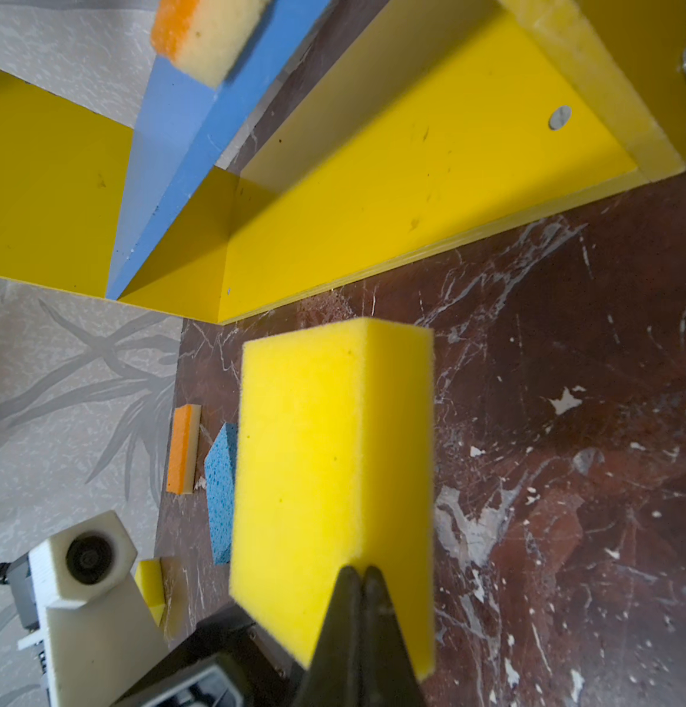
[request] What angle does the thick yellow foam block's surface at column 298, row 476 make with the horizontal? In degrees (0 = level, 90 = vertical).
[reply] 5°
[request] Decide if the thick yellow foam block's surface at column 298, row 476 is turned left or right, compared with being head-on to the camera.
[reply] left
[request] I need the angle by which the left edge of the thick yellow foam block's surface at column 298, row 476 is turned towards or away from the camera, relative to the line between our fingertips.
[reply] away from the camera by 50°
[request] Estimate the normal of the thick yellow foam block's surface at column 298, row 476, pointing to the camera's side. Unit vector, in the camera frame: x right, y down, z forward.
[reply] (-0.78, -0.10, -0.62)
